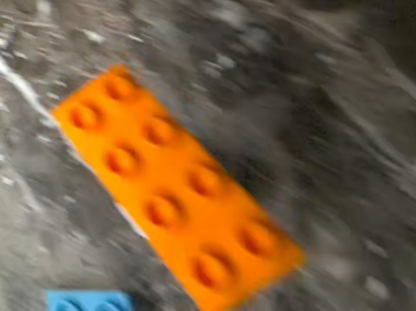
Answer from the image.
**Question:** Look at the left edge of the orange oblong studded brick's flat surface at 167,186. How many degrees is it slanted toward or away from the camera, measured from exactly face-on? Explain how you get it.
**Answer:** Normal (right, down, forward): [0.05, -0.14, -0.99]
Result: 0°

